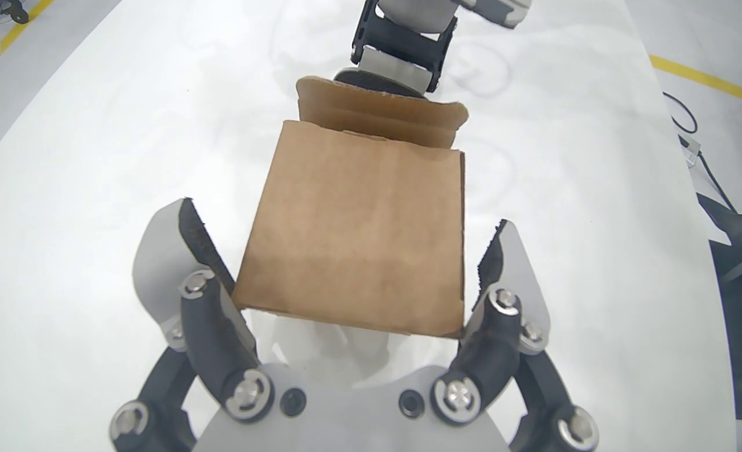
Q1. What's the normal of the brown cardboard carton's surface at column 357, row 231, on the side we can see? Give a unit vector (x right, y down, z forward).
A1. (0.15, -0.33, -0.93)

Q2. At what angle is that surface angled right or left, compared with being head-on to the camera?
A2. 6° right

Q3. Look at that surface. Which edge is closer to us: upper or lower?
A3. The lower edge

